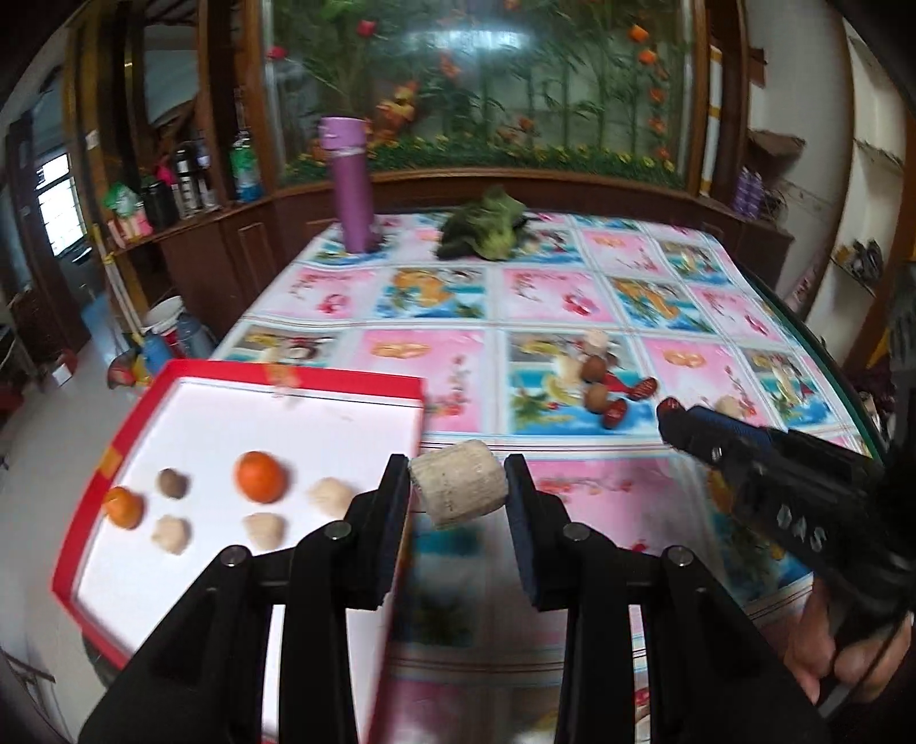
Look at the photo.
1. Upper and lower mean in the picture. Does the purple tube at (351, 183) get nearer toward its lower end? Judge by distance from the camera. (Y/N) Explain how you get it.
Ends: lower (361, 253); upper (343, 113)
Axis, upper to lower (right, down, forward): (0.02, 0.74, 0.67)
Result: N
